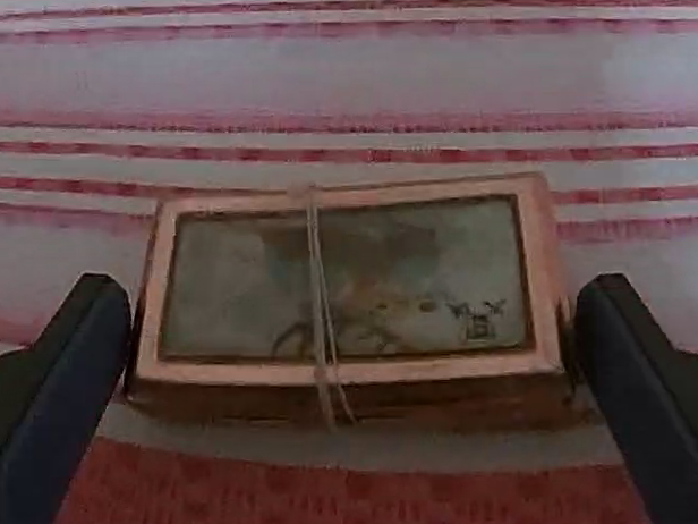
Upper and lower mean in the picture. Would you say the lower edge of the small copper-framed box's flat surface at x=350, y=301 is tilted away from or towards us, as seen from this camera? towards us
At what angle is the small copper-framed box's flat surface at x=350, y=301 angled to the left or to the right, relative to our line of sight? to the left by 4 deg
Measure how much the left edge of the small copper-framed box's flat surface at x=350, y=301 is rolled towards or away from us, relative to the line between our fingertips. away from us by 4 deg
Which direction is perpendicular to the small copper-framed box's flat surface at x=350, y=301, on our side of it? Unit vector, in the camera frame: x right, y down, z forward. [-0.07, -0.40, -0.92]
